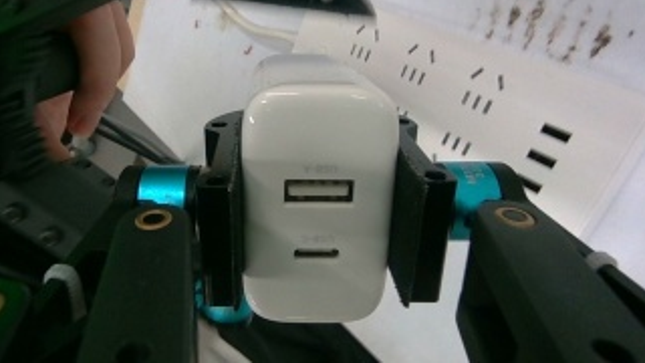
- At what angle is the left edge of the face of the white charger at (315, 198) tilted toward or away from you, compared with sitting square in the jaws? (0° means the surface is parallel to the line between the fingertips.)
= 0°
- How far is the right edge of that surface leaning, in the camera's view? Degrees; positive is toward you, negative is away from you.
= -8
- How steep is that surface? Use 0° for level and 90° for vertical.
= 50°
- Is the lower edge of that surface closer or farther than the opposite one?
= Farther
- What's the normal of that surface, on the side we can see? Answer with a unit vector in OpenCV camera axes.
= [0.14, 0.38, -0.92]
